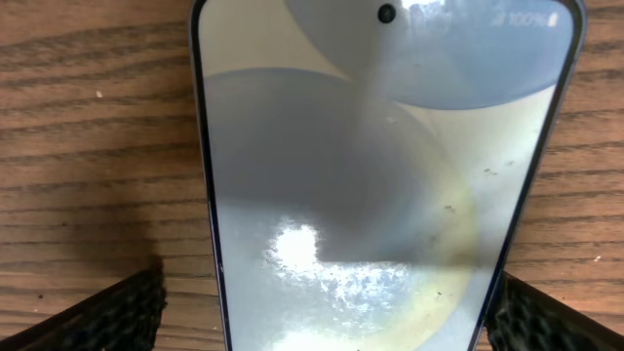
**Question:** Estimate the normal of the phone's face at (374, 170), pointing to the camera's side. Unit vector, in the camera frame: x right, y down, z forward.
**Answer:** x=-0.02, y=0.41, z=-0.91

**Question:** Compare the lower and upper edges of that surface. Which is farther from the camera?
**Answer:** The lower edge.

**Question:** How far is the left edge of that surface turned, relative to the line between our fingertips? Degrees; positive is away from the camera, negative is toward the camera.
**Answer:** 1

